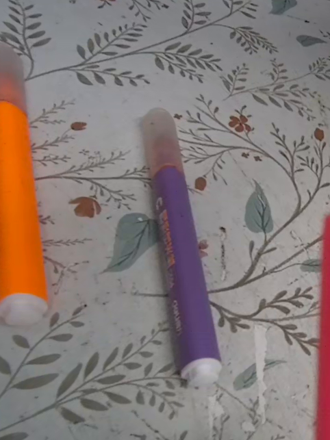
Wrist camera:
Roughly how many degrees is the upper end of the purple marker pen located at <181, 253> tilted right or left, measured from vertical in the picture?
Left by 10°

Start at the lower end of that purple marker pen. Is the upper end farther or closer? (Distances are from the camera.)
Farther

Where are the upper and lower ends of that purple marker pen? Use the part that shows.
<156, 108> and <204, 386>

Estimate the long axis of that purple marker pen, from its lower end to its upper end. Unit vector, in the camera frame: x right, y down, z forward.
[-0.10, -0.77, 0.63]

